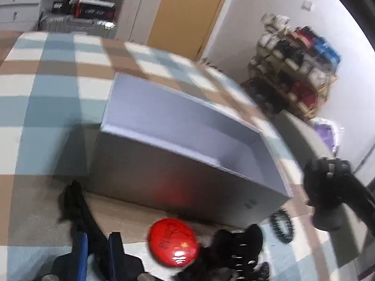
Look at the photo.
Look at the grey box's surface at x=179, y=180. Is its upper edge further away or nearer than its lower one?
nearer

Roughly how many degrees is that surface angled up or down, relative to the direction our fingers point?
down by 37 degrees

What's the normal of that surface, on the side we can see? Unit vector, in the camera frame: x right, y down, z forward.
[0.14, 0.63, -0.77]

